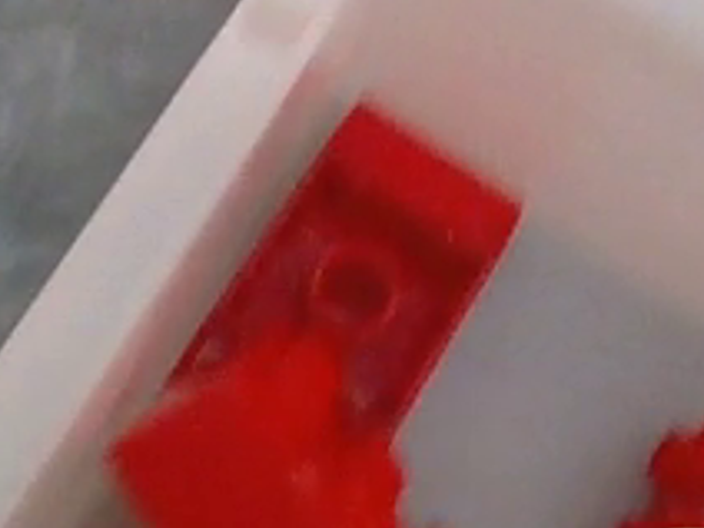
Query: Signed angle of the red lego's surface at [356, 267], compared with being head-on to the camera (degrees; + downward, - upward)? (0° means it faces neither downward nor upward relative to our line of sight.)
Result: -9
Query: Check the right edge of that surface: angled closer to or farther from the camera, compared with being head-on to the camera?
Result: farther
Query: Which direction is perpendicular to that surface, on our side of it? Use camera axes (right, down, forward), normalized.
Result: [0.21, -0.16, -0.96]
